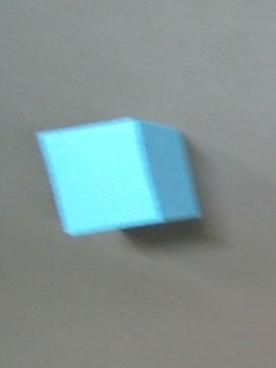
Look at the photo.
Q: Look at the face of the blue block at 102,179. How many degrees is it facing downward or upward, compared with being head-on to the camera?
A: up by 2 degrees
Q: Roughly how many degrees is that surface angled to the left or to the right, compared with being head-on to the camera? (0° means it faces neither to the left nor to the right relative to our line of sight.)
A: left by 29 degrees
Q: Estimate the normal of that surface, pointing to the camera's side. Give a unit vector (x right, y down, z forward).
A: (-0.45, -0.03, -0.90)
